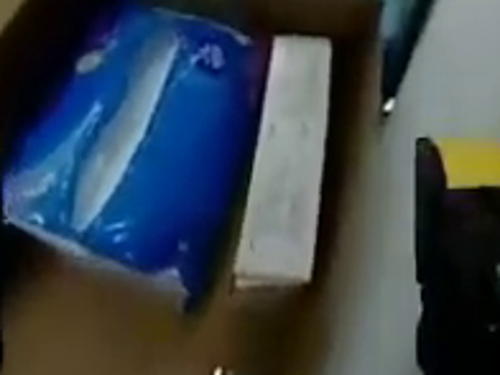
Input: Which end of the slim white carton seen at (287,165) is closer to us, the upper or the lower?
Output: The lower end.
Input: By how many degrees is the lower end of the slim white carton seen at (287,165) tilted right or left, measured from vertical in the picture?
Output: 7° left.
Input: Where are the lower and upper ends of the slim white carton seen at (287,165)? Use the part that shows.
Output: (270,293) and (300,36)
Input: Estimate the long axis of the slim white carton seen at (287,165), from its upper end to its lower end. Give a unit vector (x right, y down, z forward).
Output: [-0.13, 0.91, -0.40]
